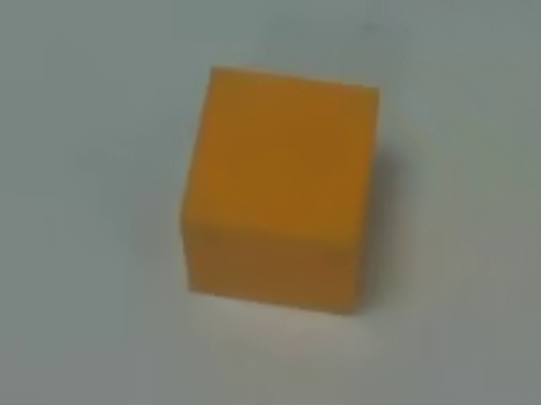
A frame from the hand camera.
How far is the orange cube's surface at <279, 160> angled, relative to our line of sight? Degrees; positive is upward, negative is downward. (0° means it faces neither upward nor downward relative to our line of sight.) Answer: 28
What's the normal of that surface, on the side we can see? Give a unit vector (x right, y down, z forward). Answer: [0.00, -0.44, -0.90]
